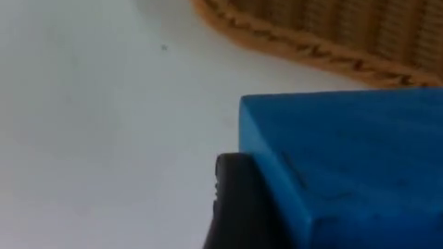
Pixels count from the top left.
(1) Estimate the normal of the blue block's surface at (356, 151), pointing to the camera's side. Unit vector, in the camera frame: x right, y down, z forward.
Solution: [-0.01, -0.89, -0.46]
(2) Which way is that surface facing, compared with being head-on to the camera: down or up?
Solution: Up.
